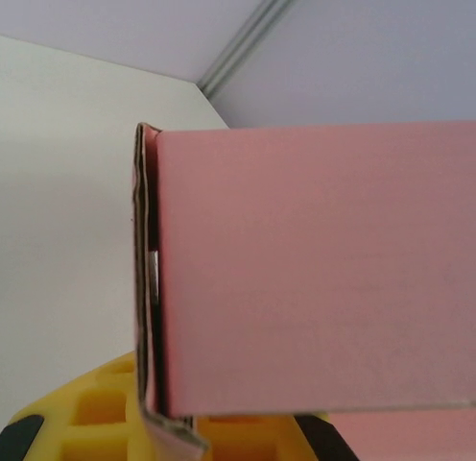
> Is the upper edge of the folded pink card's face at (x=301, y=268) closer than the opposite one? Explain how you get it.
Normal (right, down, forward): x=0.18, y=-0.30, z=-0.94
Result: Nope
